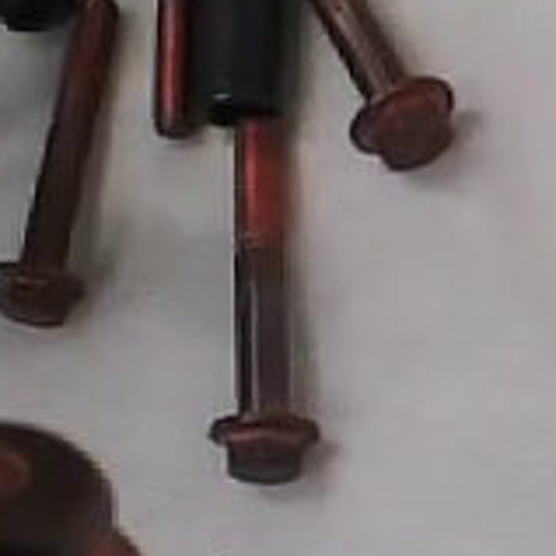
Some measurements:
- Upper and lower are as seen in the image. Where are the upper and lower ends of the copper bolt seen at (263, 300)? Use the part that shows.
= (259, 117) and (267, 484)
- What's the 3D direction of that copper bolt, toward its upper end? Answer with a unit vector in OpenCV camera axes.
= [-0.02, -0.92, 0.39]
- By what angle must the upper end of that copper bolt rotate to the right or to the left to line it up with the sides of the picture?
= Turn it right by 1°.
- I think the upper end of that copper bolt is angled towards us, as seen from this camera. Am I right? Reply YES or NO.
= NO
